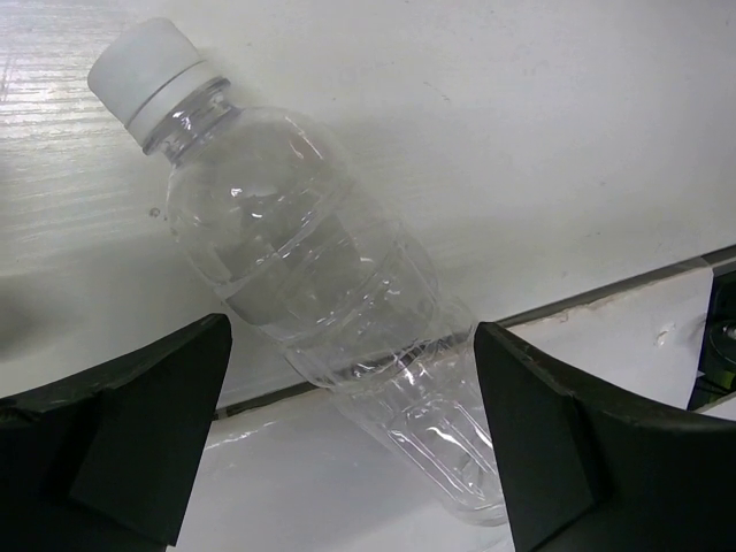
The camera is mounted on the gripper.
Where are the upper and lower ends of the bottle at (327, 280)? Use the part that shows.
(126, 32) and (515, 510)
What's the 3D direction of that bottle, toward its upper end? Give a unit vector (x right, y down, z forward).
(-0.55, -0.73, -0.41)
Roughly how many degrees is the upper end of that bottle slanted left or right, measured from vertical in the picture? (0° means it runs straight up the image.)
39 deg left
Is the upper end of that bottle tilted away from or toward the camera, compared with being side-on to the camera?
Toward the camera
